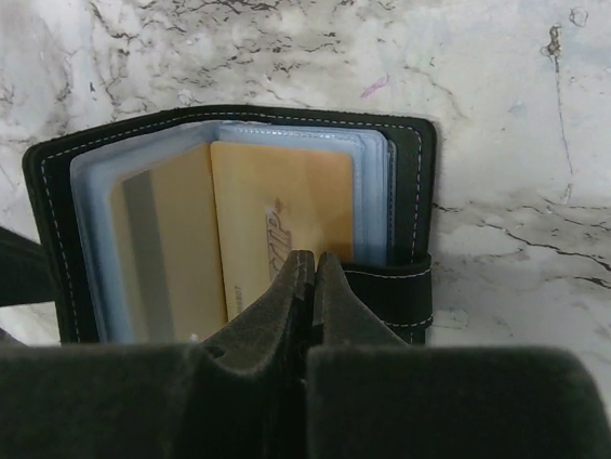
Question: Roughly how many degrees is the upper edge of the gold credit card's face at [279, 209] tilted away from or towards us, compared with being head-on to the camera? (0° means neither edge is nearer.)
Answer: 20° towards us.

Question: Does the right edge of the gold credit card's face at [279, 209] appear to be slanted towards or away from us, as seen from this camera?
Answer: Towards us.

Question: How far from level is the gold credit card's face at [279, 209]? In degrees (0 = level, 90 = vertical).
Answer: 6°.

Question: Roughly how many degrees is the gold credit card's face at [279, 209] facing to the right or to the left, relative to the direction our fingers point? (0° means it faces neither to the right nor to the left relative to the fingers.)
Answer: 29° to the left.

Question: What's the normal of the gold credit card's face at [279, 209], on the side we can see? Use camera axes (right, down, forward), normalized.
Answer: (-0.47, 0.33, -0.82)

